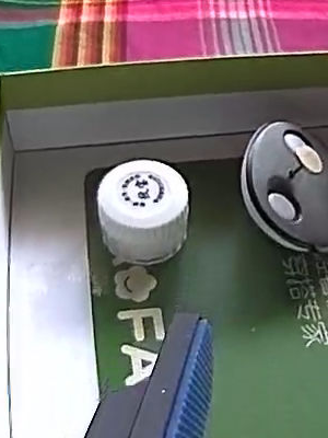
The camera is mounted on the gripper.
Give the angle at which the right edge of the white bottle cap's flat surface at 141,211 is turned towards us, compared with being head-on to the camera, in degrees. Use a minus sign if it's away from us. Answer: 2
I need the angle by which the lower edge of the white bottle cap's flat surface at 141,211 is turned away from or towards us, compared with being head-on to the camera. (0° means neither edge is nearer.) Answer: towards us by 37 deg
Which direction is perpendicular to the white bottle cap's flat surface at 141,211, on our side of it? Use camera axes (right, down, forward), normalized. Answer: (0.00, -0.59, -0.80)
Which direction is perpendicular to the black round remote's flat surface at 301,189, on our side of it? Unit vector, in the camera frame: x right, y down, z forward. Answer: (0.41, -0.42, -0.81)
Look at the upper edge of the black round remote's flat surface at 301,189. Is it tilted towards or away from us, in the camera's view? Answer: away from us
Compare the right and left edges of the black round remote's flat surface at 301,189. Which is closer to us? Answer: the left edge
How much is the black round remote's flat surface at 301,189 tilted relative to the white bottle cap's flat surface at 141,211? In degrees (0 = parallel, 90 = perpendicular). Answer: 26 deg
